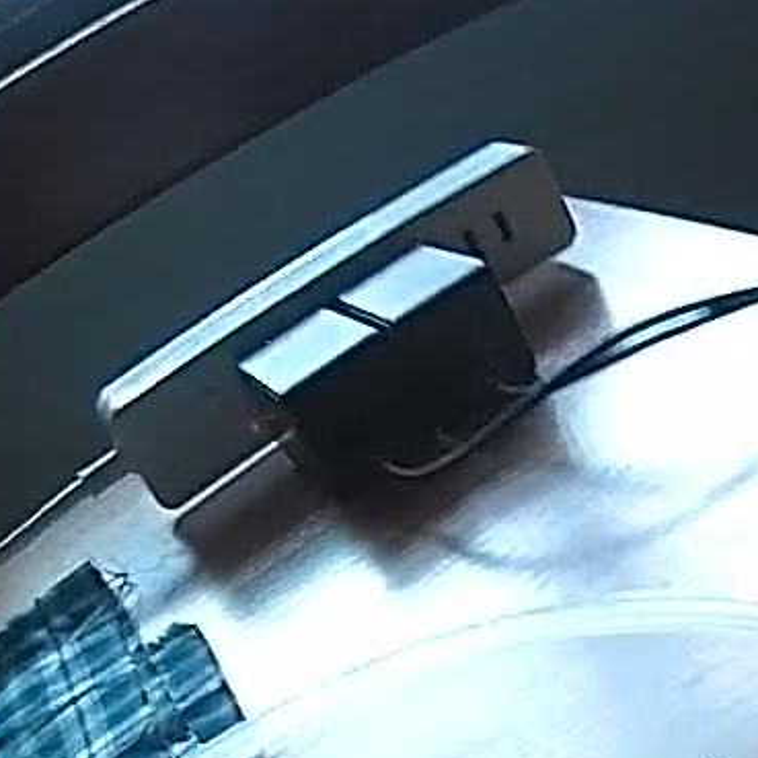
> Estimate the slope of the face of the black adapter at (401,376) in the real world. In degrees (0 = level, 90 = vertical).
78 deg.
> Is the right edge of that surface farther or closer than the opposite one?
Farther.
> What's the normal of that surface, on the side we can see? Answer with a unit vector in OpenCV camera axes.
x=0.25, y=0.00, z=-0.97
